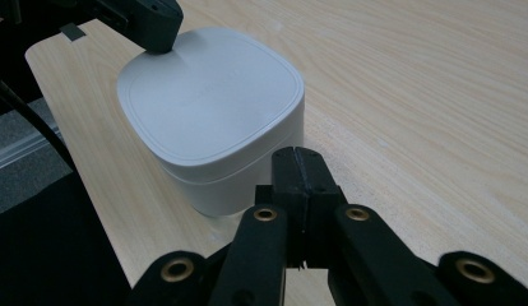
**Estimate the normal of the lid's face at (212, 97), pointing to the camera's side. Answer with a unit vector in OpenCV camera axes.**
(-0.11, -0.56, -0.82)

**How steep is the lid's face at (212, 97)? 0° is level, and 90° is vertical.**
1°

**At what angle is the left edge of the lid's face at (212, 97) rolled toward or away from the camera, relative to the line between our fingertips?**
away by 6°

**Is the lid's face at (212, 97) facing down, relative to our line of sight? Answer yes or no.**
no

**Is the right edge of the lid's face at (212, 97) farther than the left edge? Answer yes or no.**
no

